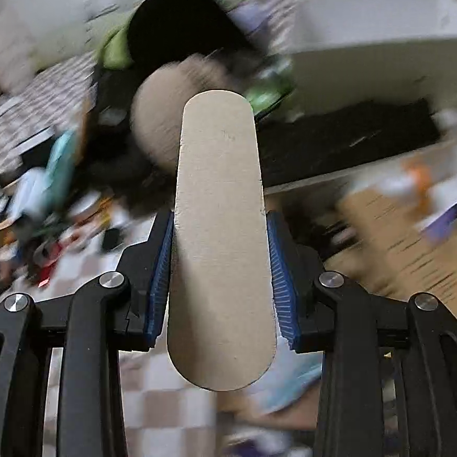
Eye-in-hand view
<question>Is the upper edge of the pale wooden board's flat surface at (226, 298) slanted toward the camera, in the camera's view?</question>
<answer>no</answer>
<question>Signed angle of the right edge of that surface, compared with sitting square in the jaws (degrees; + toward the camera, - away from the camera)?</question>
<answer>-2</answer>
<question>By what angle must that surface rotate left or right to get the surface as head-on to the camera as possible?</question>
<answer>turn it 3° left</answer>
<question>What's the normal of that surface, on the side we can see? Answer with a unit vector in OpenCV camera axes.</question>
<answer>x=0.05, y=-0.38, z=-0.92</answer>
